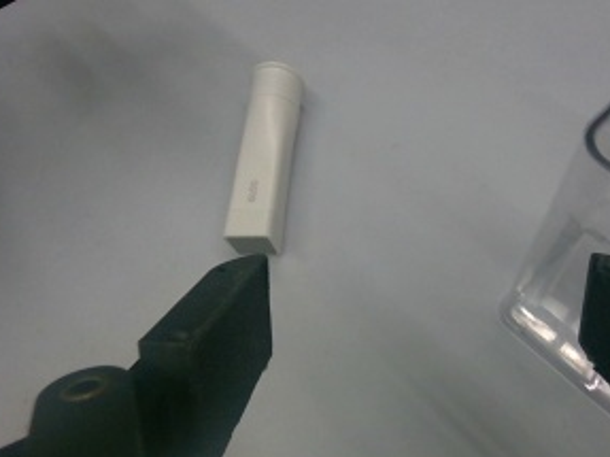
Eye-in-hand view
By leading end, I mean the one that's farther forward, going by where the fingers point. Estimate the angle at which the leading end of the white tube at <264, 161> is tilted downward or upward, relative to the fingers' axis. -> upward by 48°
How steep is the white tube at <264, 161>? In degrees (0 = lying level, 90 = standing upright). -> 2°
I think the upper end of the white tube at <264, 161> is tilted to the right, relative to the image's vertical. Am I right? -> yes
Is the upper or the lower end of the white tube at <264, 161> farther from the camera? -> the upper end
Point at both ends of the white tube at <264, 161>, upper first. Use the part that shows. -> <280, 63> and <249, 253>
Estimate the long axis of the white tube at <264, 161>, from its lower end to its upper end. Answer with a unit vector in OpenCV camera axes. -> [0.10, -0.89, 0.45]
